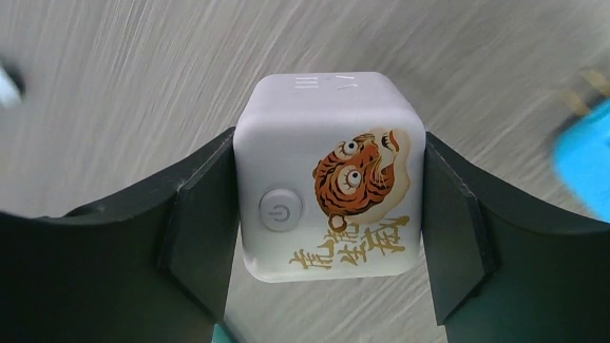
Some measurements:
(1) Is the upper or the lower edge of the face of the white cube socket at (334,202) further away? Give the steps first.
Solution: Normal (right, down, forward): x=-0.02, y=0.35, z=-0.94
Result: lower
